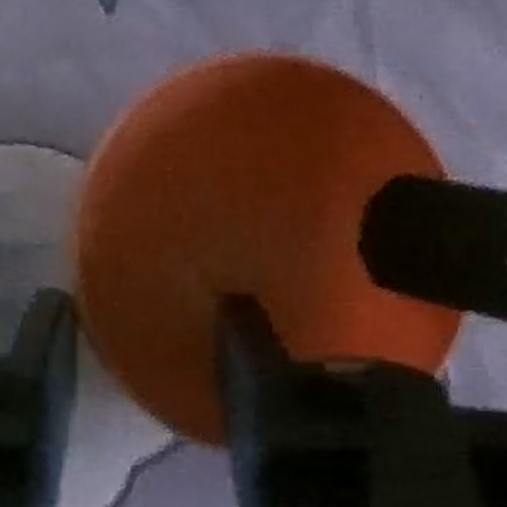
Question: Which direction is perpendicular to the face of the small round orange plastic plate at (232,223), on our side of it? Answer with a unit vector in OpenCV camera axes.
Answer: (0.27, -0.11, -0.95)

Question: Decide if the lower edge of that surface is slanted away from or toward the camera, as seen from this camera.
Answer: toward

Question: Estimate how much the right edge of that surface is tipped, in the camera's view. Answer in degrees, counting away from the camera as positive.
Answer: 15

